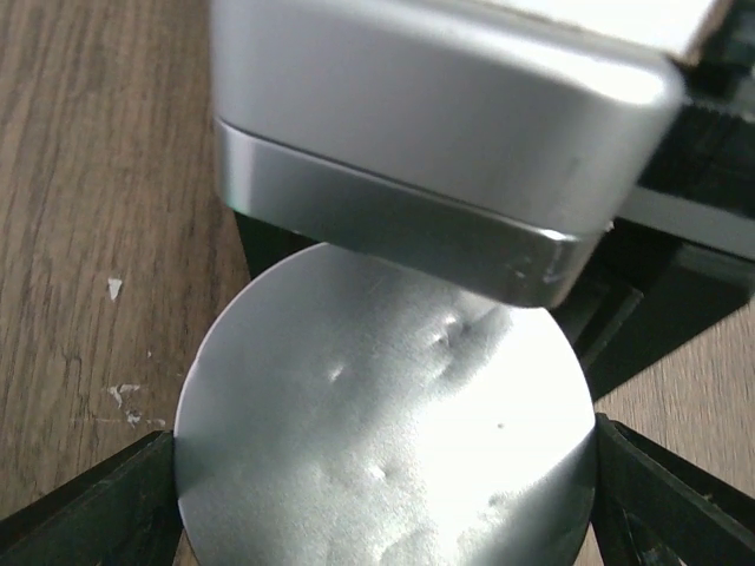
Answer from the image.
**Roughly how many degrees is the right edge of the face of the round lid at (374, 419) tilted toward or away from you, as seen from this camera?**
1 degree toward

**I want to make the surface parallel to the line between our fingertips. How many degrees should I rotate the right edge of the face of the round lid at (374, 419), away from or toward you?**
0 degrees

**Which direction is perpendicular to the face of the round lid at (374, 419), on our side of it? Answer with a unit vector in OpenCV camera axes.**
[-0.01, -0.26, -0.96]

